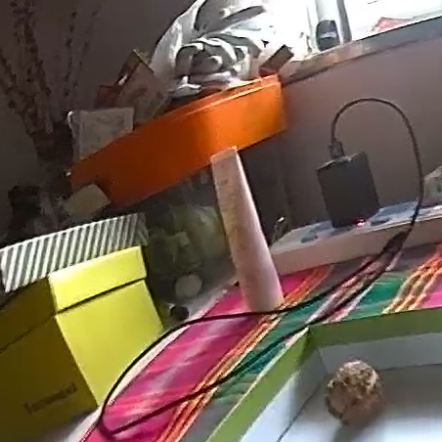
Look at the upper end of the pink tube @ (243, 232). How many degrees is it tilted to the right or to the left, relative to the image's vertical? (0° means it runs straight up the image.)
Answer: 15 deg to the left.
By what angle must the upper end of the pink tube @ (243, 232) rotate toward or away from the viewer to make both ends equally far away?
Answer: Turn it 6 deg away from the viewer.
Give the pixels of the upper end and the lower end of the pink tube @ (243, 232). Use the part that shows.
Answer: (223, 150) and (267, 313)
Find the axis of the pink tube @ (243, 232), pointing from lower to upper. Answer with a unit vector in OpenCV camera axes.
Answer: x=-0.33, y=-0.94, z=-0.07
